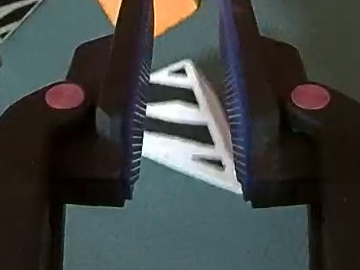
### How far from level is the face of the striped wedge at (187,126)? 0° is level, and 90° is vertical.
7 deg

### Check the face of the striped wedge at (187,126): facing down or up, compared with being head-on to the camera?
Up

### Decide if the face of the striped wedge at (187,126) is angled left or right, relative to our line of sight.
Left

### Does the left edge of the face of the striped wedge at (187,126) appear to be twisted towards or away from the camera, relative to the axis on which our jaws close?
Away from the camera

